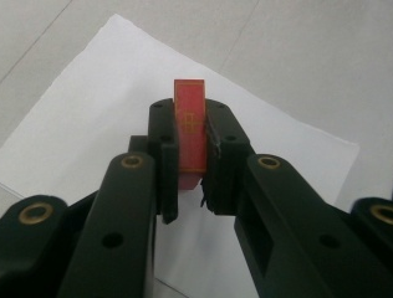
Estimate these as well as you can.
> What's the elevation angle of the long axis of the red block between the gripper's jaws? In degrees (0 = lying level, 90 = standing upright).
8°
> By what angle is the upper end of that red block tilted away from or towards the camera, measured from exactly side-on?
13° away
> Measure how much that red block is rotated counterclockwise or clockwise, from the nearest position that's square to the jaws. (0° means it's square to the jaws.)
2° counterclockwise
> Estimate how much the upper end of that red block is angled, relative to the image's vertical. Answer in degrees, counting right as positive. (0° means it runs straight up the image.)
-2
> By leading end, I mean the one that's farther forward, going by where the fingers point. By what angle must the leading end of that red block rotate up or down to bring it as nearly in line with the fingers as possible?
Turn it 63° down
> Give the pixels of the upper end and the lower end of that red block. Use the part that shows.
<188, 79> and <193, 189>
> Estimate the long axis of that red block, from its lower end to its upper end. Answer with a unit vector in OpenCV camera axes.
x=-0.04, y=-0.99, z=0.16
